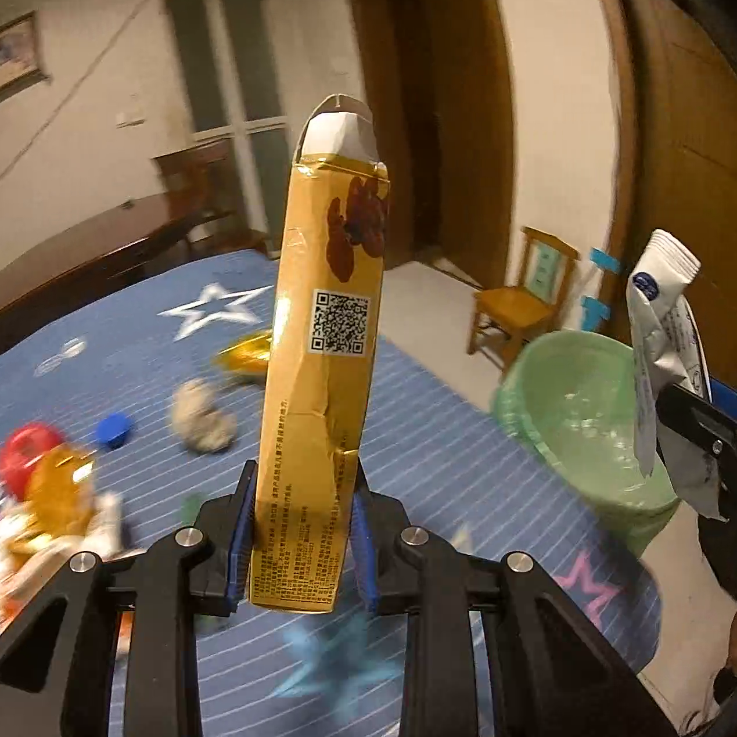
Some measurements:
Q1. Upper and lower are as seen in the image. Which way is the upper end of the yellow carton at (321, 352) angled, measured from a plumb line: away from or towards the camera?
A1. Away

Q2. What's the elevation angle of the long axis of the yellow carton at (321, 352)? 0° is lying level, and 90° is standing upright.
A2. 54 degrees

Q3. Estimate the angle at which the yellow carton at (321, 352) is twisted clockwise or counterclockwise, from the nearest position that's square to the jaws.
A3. Clockwise by 5 degrees

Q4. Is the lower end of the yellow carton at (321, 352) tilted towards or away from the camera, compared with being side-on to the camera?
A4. Away

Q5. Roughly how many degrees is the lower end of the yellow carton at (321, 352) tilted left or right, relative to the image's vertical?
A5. Left by 6 degrees

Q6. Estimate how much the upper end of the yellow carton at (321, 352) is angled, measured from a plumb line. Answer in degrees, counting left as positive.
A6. -17

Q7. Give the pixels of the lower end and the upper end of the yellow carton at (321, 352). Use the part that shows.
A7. (290, 610) and (344, 95)

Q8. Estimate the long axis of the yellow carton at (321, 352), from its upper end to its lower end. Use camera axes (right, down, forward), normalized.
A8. x=-0.12, y=0.99, z=0.11

